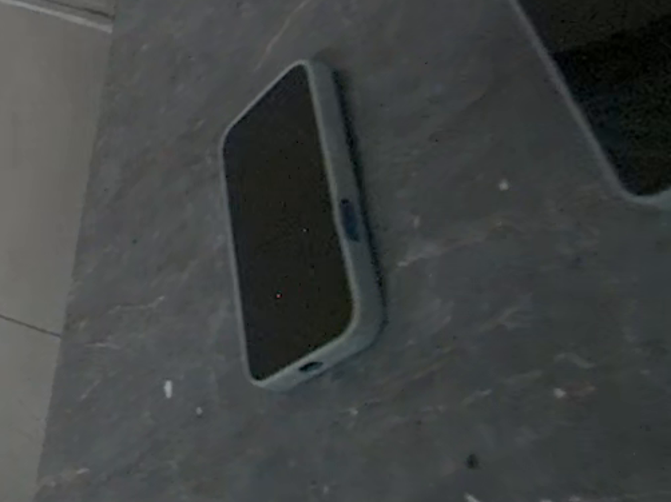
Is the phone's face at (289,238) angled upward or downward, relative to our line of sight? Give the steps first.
Normal (right, down, forward): (-0.81, -0.25, -0.52)
Result: up

